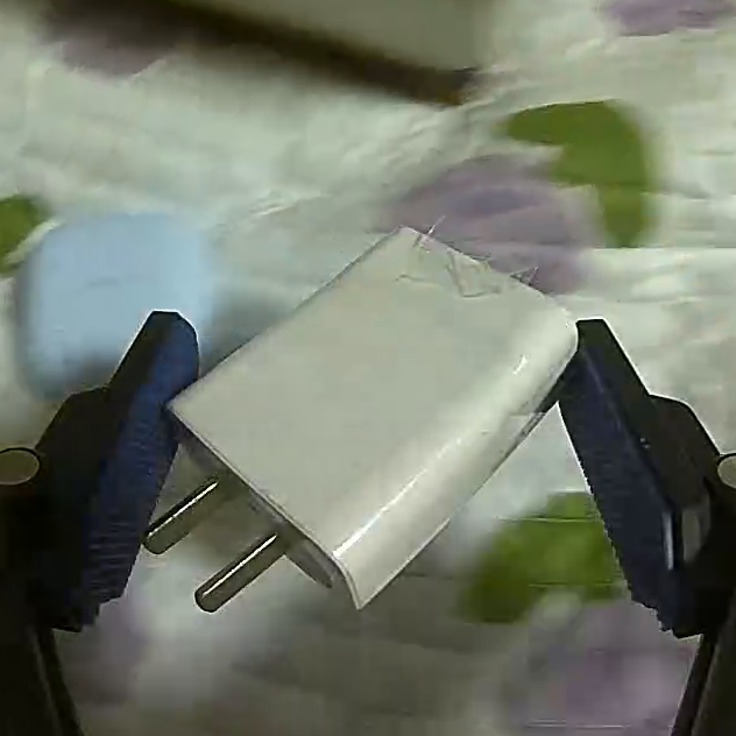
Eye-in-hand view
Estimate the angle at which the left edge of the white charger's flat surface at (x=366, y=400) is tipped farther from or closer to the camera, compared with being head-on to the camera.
farther by 2°
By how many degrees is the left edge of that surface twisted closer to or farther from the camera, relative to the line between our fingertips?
farther by 1°
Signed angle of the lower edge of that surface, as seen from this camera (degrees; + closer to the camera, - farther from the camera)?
27
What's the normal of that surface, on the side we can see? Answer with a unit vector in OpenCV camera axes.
(-0.03, -0.50, -0.87)
